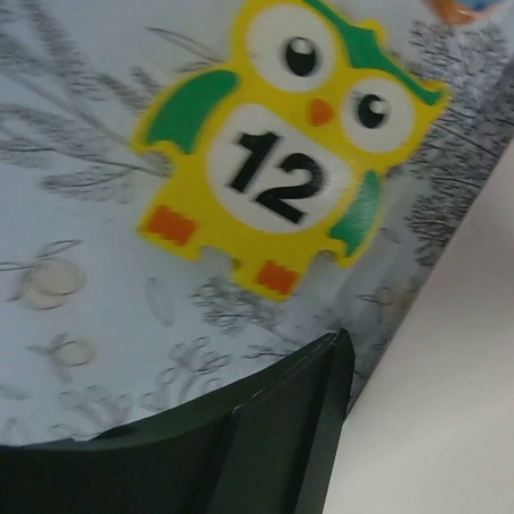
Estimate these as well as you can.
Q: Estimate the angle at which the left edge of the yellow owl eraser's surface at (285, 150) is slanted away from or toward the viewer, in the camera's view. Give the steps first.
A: Normal (right, down, forward): (0.00, 0.29, -0.96)
Result: toward the viewer by 3°
